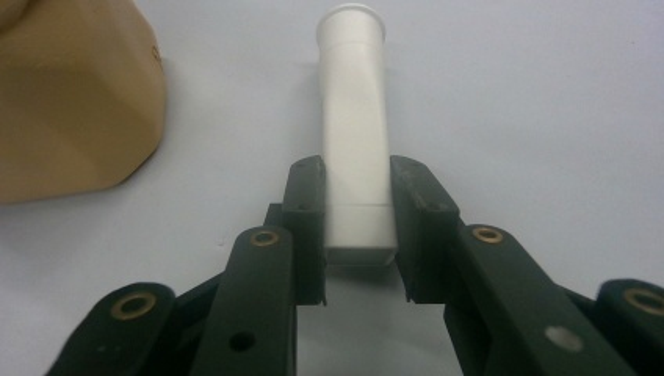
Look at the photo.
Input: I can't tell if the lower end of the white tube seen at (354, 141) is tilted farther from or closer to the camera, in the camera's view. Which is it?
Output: Closer.
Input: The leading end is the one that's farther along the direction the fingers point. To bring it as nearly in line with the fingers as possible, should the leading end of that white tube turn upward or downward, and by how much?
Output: Turn it down by 49°.
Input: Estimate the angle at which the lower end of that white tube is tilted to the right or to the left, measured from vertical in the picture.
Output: Right by 4°.
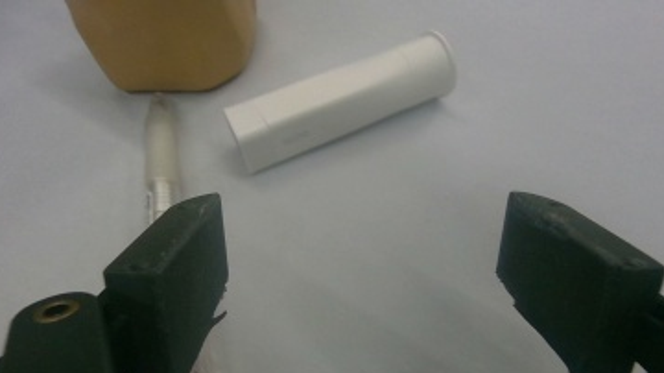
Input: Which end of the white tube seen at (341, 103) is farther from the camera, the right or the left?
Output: Right.
